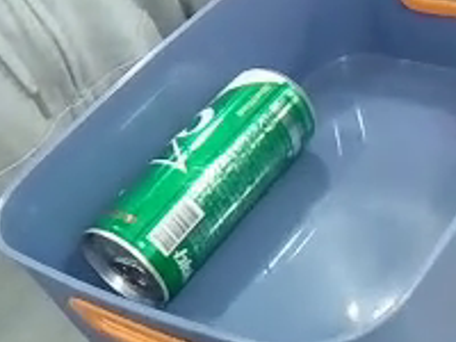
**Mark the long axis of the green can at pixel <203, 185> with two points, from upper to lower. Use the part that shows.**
<295, 83> and <114, 289>

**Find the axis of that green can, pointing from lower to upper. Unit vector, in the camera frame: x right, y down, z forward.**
(0.56, -0.66, 0.50)

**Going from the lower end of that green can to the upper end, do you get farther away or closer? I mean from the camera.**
farther away

